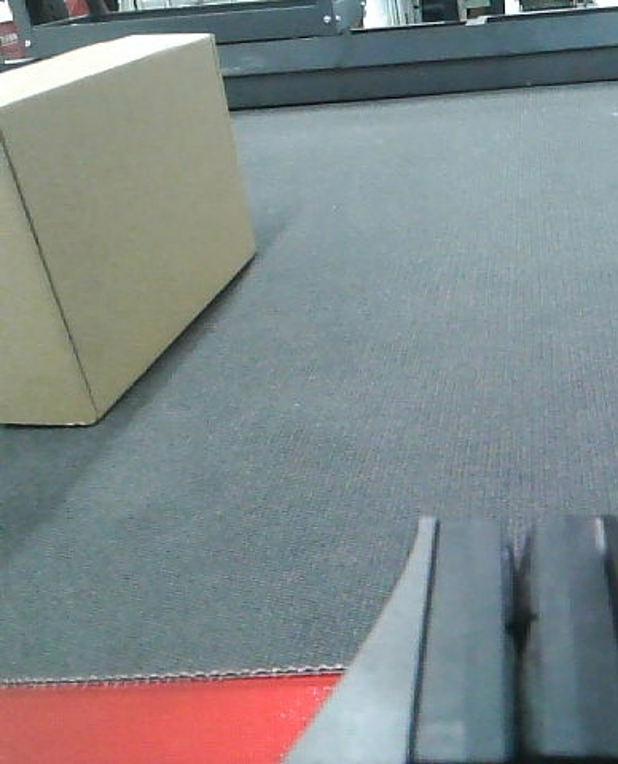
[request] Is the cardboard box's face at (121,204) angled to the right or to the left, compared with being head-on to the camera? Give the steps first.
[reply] Normal (right, down, forward): [0.94, 0.02, -0.33]
Result: right
